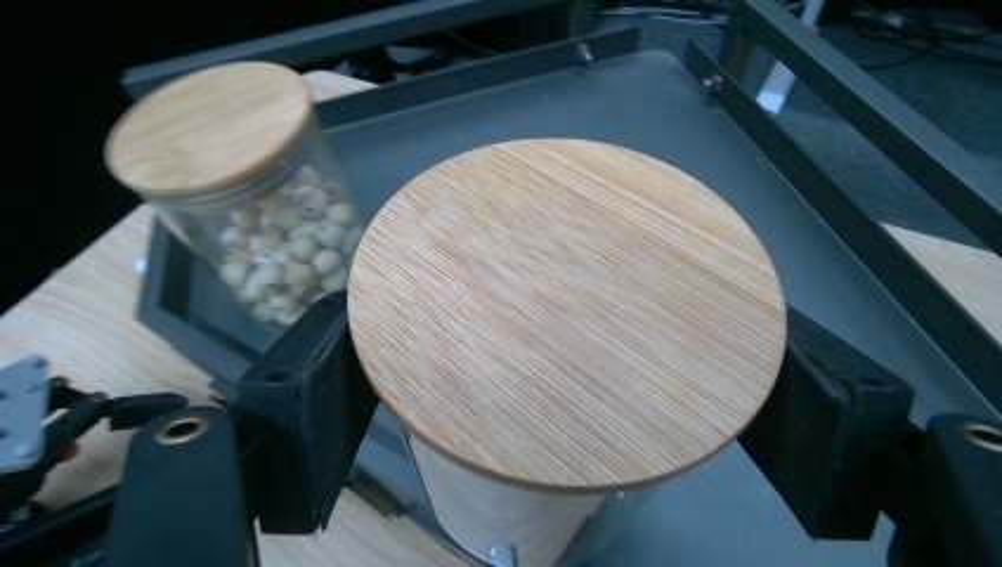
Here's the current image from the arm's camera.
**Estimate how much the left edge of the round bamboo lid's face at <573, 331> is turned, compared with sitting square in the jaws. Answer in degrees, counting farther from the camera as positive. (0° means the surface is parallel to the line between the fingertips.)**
1

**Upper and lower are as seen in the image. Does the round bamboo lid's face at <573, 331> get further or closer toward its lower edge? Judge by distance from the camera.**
Closer.

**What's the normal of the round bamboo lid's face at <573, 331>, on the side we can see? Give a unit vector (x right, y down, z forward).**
x=0.00, y=-0.56, z=-0.83

